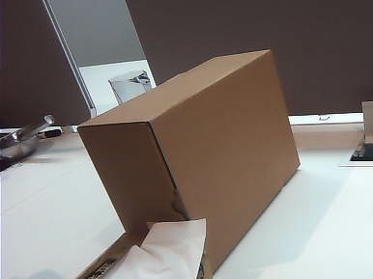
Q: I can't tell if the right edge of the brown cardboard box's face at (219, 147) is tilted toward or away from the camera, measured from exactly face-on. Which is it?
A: Away
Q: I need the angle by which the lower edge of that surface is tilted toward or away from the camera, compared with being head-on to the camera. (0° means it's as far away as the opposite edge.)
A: Toward by 1°
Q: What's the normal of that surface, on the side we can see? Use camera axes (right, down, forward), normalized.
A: [0.76, -0.02, -0.65]
